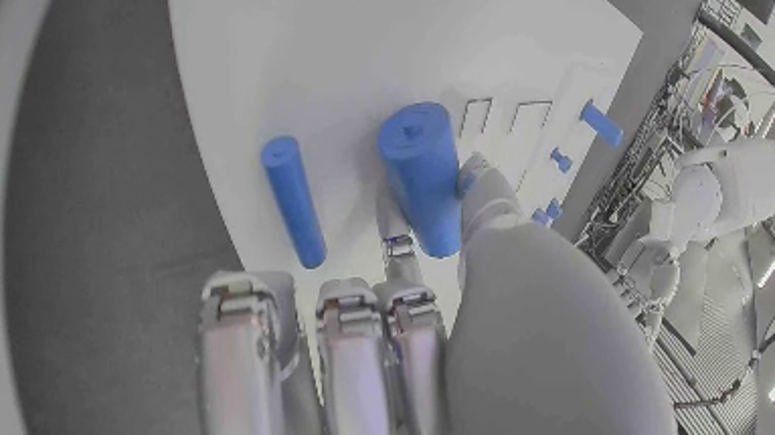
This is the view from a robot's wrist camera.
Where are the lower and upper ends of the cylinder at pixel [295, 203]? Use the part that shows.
[318, 265] and [274, 138]
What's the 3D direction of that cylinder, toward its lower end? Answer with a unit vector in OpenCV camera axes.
x=0.09, y=0.68, z=0.73
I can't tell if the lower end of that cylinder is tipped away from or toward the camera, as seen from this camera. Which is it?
away
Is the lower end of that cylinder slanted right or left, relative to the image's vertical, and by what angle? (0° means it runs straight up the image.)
right by 19°
